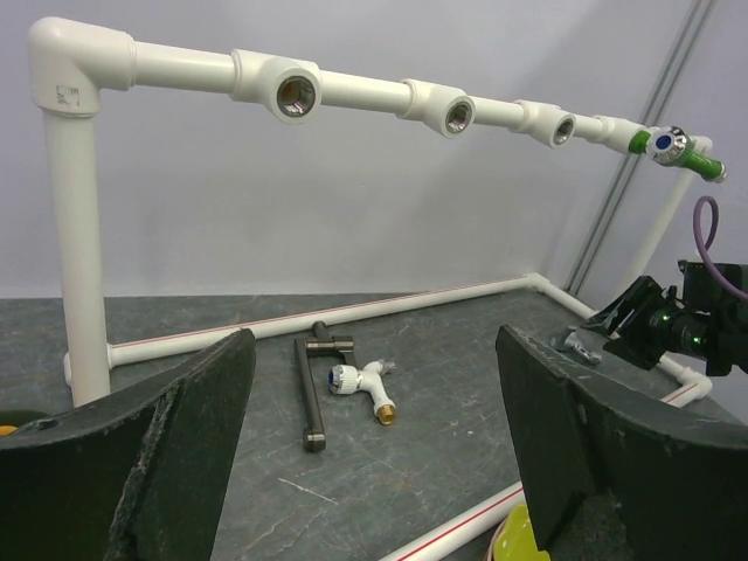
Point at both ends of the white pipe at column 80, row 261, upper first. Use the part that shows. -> column 69, row 113 and column 93, row 403
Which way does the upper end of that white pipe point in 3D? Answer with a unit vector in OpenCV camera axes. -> [0.21, -0.87, -0.44]
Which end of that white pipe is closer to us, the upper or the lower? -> the upper end
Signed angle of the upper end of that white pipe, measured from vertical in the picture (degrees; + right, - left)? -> -5
